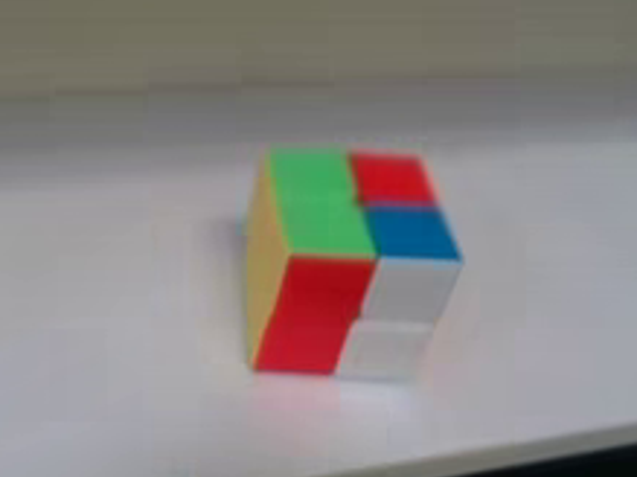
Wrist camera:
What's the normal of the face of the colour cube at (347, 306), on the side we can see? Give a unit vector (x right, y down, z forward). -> [0.14, 0.66, -0.74]
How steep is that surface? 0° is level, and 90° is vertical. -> 89 deg
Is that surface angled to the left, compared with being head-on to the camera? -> No
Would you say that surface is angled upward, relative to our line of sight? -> No
